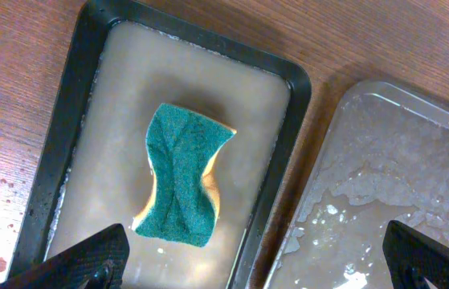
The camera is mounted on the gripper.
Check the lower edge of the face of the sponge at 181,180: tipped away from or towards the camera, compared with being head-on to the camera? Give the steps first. Normal (right, down, forward): x=0.04, y=0.11, z=-0.99
Result: Away from the camera
